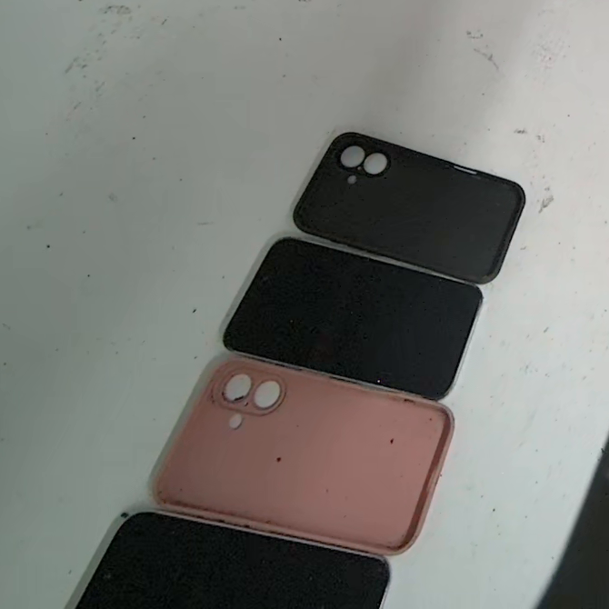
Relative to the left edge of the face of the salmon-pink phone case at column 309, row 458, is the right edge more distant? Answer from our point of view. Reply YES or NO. NO
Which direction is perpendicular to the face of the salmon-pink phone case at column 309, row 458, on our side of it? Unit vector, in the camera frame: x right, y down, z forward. (-0.27, -0.27, -0.92)
